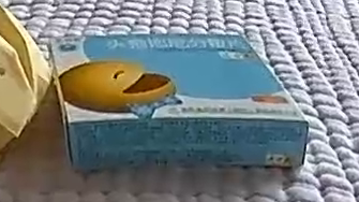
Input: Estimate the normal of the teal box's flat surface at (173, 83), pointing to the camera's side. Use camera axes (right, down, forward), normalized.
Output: [0.05, -0.88, -0.48]
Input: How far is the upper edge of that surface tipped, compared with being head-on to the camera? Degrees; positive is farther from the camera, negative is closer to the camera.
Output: 63
